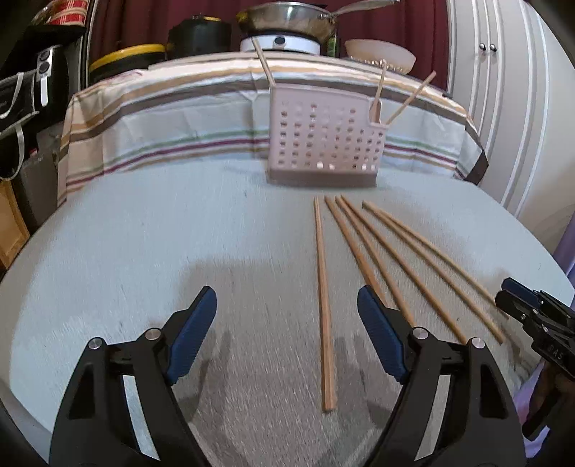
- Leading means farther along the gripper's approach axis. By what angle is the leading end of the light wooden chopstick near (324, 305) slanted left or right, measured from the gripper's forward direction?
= Right by 4°.
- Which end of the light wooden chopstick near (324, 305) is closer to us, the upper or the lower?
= The lower end.
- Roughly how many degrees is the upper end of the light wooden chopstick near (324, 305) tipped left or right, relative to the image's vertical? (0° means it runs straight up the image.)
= Left by 3°.
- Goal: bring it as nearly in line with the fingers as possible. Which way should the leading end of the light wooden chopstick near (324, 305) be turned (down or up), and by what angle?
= Turn it down by 21°.
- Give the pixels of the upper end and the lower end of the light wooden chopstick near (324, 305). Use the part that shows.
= (315, 197) and (328, 411)
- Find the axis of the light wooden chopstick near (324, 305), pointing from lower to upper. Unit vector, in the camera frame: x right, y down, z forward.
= x=0.06, y=-0.59, z=0.80
